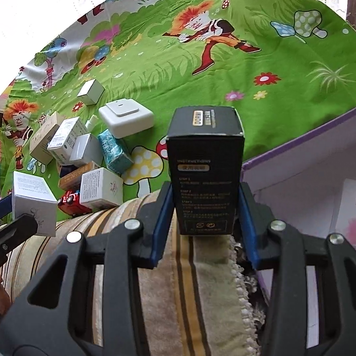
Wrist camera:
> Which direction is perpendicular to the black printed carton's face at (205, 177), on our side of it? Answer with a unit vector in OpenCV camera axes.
x=-0.10, y=0.62, z=-0.78
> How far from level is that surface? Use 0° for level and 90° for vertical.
62°
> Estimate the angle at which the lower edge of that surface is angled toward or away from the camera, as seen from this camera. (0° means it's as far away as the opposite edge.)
away by 38°
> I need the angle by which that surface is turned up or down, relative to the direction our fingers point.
down by 11°
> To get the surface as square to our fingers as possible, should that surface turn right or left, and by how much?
turn it left by 1°
